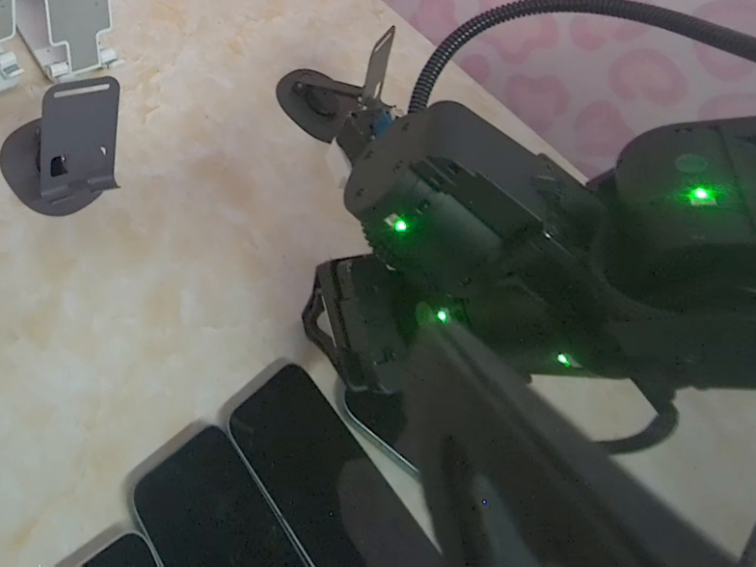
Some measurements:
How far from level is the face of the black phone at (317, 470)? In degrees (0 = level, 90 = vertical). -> 3 deg.
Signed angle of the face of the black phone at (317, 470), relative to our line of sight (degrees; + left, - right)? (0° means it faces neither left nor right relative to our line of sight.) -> -27
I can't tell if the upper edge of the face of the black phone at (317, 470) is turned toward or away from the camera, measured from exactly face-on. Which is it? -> Away.
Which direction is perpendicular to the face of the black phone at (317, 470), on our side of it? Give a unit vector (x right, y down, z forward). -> [0.49, -0.46, -0.74]
